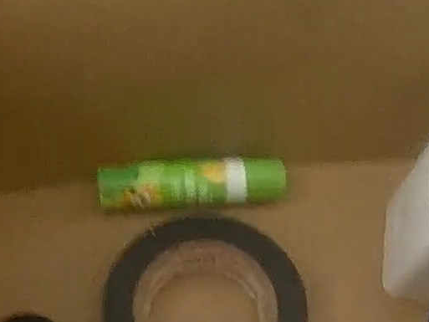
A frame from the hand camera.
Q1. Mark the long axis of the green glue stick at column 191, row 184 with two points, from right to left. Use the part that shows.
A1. column 287, row 180 and column 96, row 190

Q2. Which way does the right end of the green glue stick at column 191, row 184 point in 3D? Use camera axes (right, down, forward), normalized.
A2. [0.99, -0.03, 0.13]

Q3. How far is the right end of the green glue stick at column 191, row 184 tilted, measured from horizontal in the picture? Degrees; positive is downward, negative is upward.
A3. -3

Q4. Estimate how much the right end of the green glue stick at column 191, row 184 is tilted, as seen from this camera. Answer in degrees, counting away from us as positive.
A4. 5

